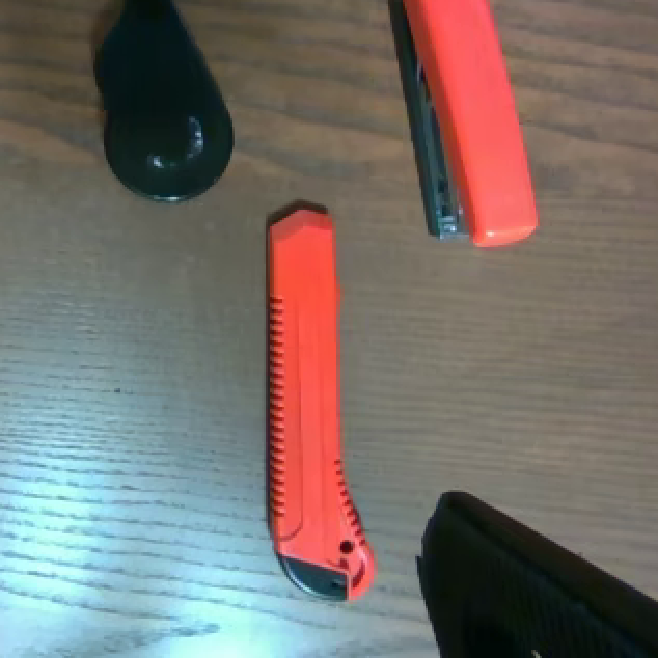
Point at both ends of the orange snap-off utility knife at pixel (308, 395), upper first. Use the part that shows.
(296, 208) and (320, 598)
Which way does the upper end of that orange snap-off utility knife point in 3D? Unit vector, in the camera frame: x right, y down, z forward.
[-0.05, -0.99, -0.09]
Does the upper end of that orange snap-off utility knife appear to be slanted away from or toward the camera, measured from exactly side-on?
Toward the camera
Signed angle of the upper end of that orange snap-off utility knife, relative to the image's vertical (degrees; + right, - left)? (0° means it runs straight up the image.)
-4
